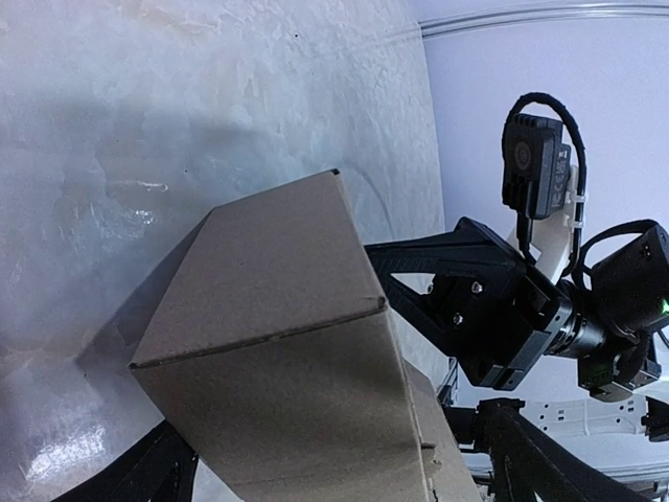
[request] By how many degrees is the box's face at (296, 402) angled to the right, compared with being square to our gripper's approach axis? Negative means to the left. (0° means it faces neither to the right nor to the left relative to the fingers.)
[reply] 5
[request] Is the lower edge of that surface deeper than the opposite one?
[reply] Yes
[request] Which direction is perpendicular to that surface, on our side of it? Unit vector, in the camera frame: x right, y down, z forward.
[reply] [0.09, 0.38, -0.92]
